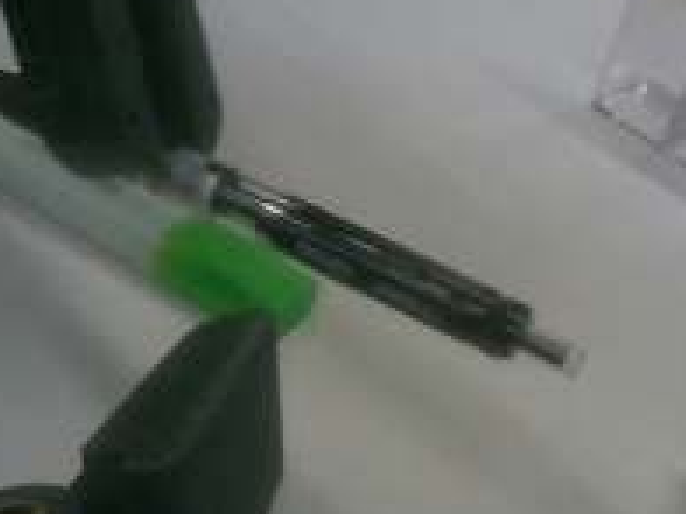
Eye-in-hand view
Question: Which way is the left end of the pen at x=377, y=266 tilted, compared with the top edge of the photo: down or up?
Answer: up

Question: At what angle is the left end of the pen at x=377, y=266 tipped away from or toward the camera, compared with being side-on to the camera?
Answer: 24° away

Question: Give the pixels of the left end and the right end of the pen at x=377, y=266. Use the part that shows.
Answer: x=165, y=159 and x=577, y=368

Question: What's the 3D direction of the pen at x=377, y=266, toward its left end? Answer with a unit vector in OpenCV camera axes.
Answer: (-0.81, -0.41, 0.42)

